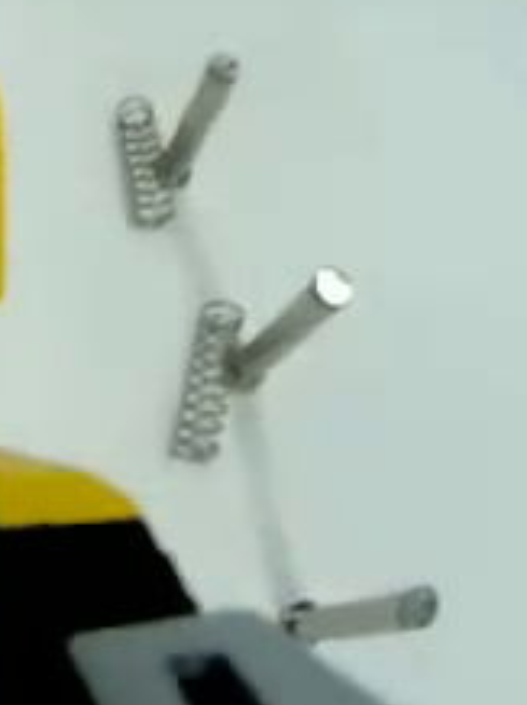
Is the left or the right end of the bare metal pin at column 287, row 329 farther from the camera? Left
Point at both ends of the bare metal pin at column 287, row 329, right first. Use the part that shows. column 344, row 276 and column 227, row 381
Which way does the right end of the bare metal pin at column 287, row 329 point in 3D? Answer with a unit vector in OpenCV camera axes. (0.47, -0.39, -0.79)
